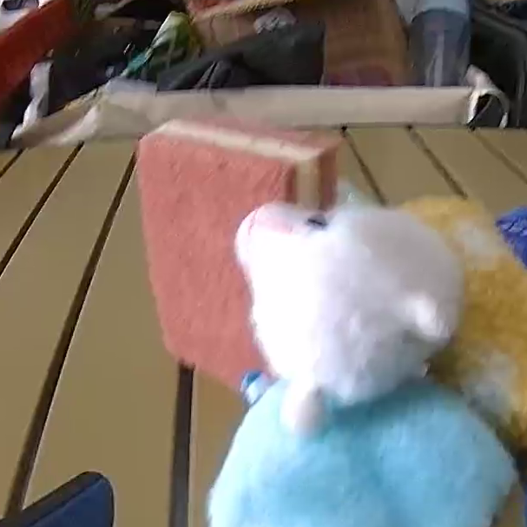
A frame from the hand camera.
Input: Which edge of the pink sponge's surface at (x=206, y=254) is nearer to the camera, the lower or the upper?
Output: the upper edge
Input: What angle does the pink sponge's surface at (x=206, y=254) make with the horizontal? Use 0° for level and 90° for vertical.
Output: 89°
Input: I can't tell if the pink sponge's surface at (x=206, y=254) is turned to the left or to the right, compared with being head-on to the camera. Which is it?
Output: left
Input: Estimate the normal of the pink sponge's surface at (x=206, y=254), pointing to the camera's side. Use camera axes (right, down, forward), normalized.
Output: [-0.61, 0.38, -0.70]
